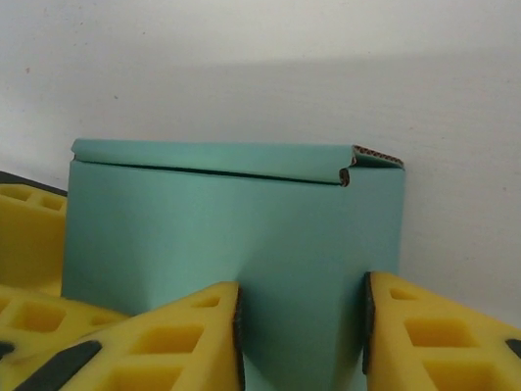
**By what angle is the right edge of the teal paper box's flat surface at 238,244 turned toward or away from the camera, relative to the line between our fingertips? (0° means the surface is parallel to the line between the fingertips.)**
27° toward

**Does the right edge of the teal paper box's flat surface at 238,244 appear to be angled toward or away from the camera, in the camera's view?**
Toward

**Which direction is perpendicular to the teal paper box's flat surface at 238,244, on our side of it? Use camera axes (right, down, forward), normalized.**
(-0.55, 0.03, -0.83)

